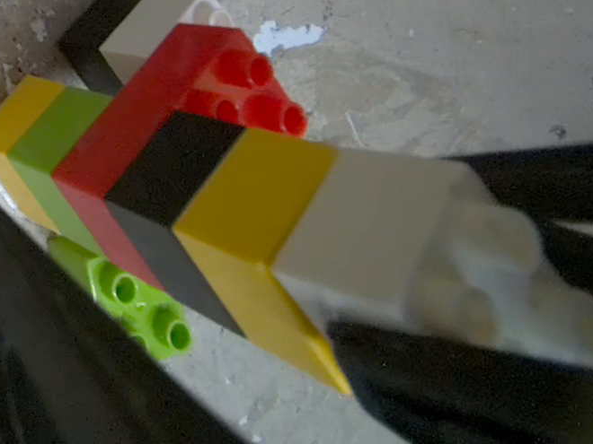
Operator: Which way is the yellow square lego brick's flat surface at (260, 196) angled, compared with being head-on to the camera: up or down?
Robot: up
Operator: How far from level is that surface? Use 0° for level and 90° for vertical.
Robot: 89 degrees
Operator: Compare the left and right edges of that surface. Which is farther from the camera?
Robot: left
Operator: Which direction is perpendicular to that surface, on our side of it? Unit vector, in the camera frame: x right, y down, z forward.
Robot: x=-0.39, y=-0.62, z=-0.68
